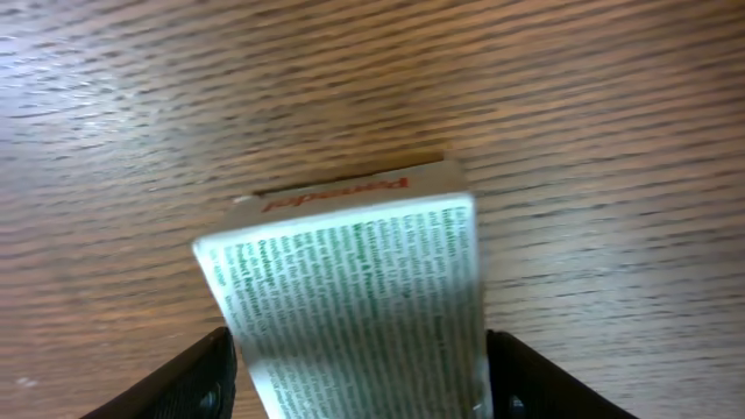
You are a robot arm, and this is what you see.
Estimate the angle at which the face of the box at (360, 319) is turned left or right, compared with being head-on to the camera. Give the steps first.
Normal (right, down, forward): x=-0.03, y=0.36, z=-0.93
Result: Left by 4°
